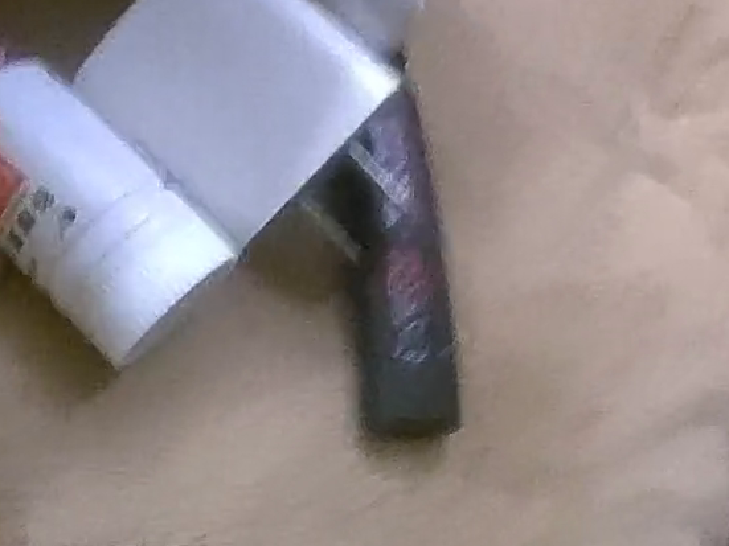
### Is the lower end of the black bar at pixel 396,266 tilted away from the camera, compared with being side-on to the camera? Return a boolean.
False

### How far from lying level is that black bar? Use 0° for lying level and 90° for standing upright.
6°.

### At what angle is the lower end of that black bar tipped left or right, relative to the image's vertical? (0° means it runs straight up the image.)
Right by 7°.

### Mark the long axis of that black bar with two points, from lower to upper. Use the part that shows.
411,441 and 366,94

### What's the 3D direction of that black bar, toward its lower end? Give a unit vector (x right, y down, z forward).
[0.11, 0.98, -0.15]

